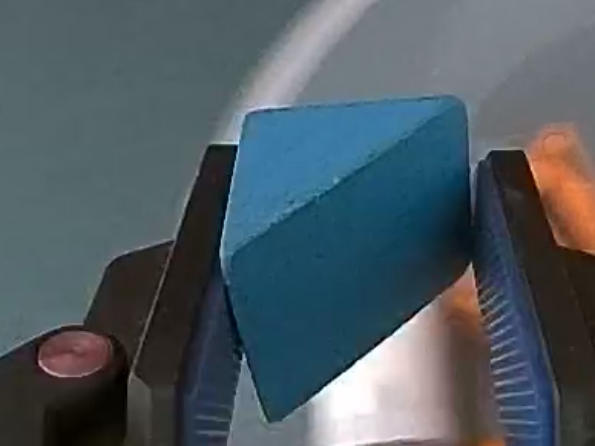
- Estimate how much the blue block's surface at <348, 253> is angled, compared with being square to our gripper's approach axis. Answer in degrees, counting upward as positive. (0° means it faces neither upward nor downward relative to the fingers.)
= 2
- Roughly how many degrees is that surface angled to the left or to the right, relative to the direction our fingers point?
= 40° right
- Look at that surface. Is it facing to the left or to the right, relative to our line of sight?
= right
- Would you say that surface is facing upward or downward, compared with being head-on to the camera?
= down
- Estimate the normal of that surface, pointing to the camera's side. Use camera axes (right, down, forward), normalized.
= (0.60, 0.39, -0.70)
